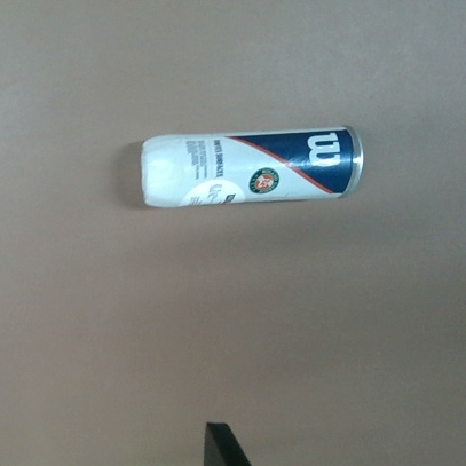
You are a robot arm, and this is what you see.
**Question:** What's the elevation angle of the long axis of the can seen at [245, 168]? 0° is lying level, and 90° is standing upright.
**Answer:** 0°

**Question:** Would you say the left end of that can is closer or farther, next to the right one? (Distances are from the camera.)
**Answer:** Closer

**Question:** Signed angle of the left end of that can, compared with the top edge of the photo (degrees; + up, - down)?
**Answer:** -3

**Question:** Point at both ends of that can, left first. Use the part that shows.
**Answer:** [142, 173] and [362, 163]

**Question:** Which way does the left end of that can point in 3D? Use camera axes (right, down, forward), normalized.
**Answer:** (-0.96, 0.03, -0.27)

